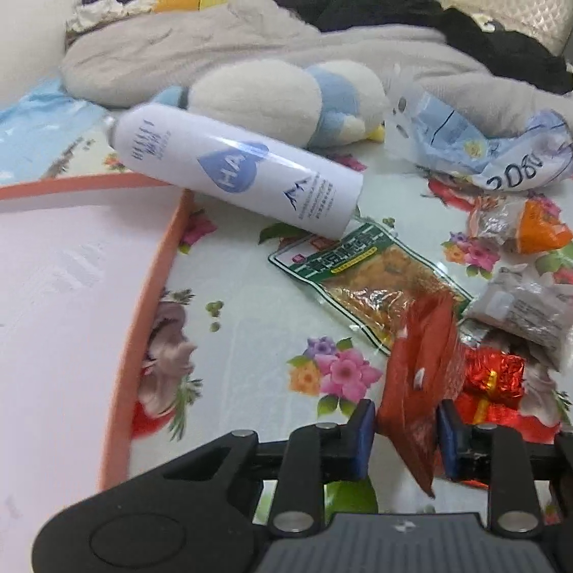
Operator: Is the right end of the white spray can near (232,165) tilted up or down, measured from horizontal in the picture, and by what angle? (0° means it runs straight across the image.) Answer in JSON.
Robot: {"direction": "down", "degrees": 19}
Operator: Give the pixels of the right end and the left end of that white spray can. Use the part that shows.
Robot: (354,211) and (111,126)
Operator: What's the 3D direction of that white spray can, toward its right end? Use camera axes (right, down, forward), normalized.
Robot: x=0.94, y=0.34, z=0.02
